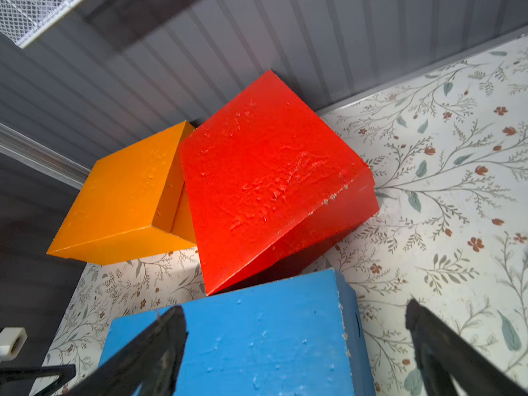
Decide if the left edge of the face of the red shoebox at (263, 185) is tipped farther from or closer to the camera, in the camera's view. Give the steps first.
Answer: Normal (right, down, forward): x=-0.52, y=-0.46, z=-0.72
Result: Farther from the camera.
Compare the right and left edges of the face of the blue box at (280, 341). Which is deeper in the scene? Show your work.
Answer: Normal (right, down, forward): x=-0.52, y=-0.46, z=-0.72
Result: The left edge.
